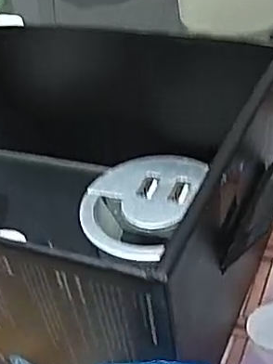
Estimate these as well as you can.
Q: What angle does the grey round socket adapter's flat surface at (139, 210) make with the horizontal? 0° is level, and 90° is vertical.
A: 2 degrees
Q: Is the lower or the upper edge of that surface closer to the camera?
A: the lower edge
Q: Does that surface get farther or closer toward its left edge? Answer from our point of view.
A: farther
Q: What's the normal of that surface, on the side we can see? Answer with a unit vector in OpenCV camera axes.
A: [-0.12, -0.77, -0.63]
